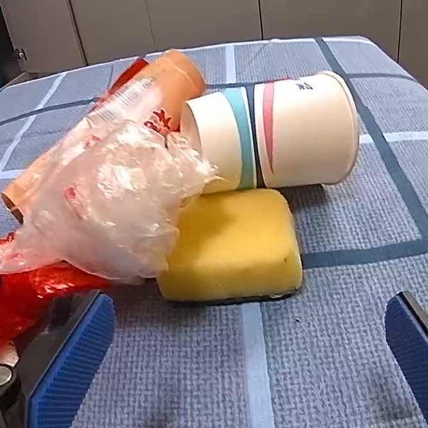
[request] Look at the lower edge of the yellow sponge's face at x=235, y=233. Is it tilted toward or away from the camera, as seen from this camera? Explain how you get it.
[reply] Normal (right, down, forward): x=-0.15, y=-0.67, z=-0.72
Result: toward the camera
